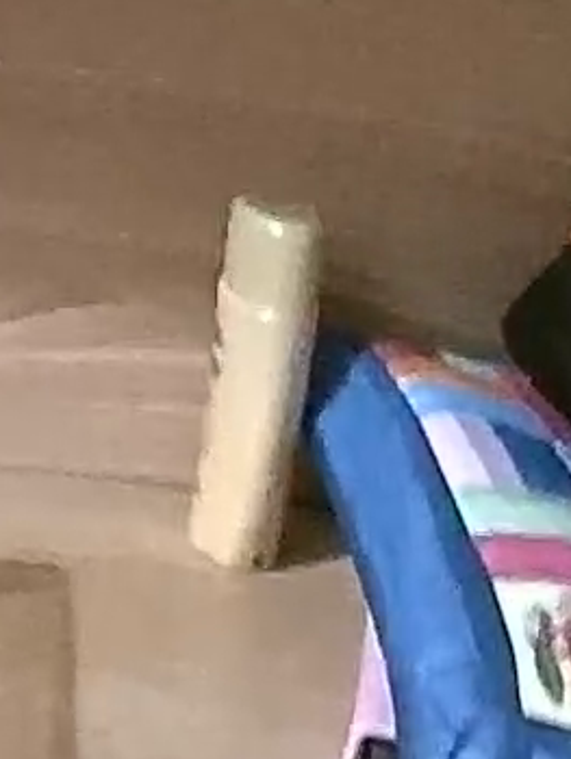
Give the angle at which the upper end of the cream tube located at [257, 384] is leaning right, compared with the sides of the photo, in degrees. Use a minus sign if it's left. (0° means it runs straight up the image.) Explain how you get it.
Ends: upper [275, 203]; lower [232, 565]
Result: 7
